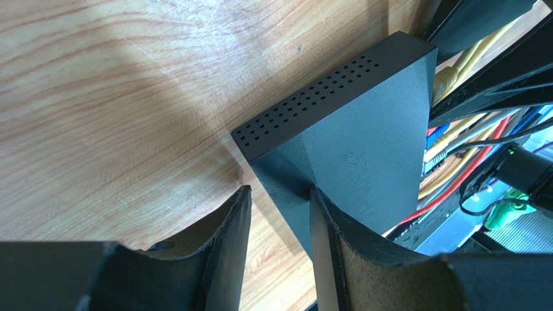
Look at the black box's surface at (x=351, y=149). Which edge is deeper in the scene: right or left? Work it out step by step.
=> Normal (right, down, forward): [0.43, 0.57, -0.71]
Result: Right
